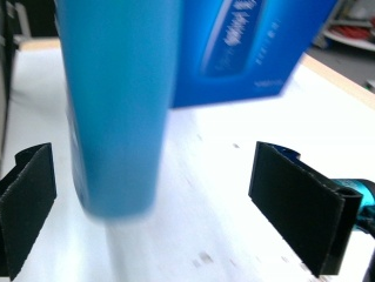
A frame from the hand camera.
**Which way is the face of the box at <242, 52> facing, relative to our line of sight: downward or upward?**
downward

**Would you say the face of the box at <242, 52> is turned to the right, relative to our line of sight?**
yes

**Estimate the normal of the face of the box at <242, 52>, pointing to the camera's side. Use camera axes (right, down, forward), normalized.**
(0.40, 0.68, -0.62)

